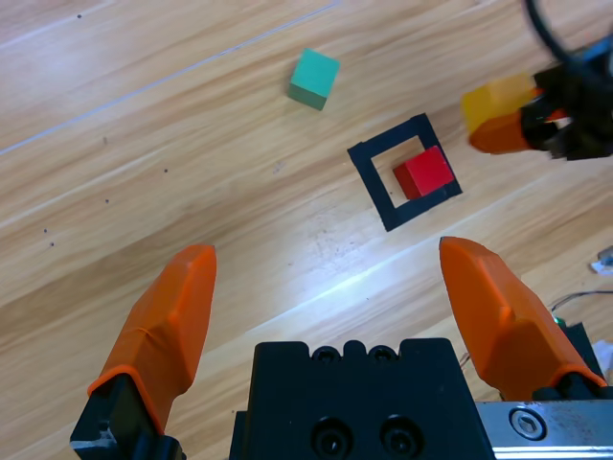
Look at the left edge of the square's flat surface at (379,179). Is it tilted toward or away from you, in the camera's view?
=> Toward.
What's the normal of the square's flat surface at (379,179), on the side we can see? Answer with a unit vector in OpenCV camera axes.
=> x=0.10, y=-0.02, z=-0.99
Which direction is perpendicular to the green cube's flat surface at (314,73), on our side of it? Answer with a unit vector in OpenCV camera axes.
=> x=0.09, y=-0.02, z=-1.00
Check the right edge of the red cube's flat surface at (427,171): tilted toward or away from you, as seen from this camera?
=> Away.
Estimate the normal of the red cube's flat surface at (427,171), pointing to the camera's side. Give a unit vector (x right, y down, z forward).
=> x=0.10, y=0.03, z=-0.99
